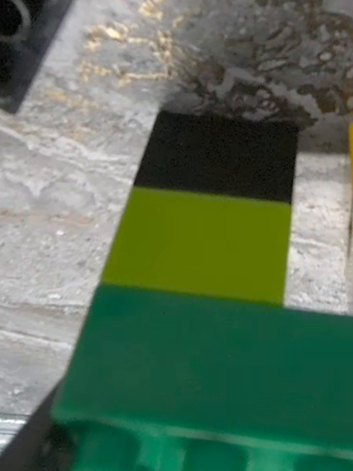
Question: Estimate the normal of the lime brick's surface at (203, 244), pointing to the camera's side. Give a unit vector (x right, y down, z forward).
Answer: (-0.11, -0.54, -0.84)

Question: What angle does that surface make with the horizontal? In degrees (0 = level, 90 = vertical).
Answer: 89°

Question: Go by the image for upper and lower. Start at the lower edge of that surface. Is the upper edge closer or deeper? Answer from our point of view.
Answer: Deeper

